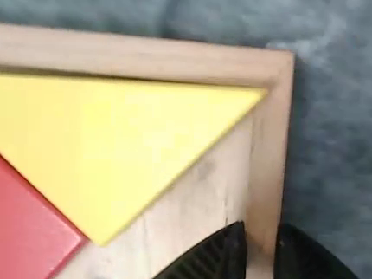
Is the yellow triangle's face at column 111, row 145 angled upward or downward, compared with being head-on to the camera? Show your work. Normal (right, down, forward): x=-0.24, y=0.20, z=-0.95
Result: down
